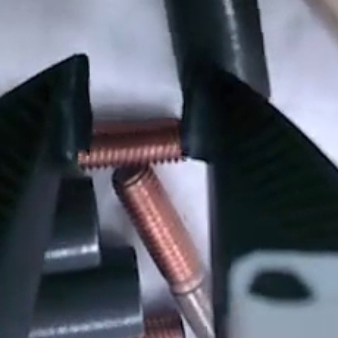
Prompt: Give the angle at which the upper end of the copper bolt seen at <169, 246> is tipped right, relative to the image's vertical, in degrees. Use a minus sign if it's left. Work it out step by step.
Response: Ends: upper <129, 163>; lower <213, 336>
Result: -26

